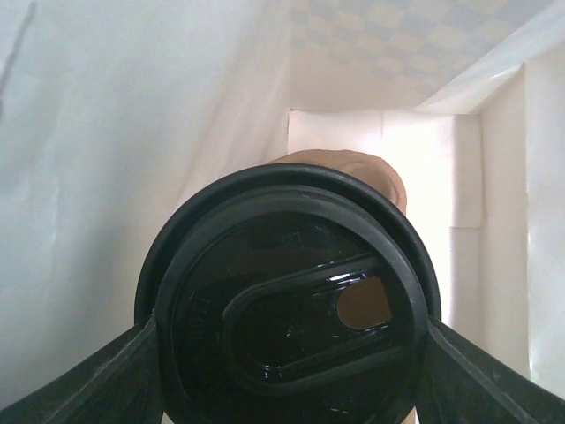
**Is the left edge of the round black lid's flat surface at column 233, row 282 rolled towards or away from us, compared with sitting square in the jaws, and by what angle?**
3° towards us

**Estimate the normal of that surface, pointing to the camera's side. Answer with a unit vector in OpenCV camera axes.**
(0.05, 0.03, -1.00)

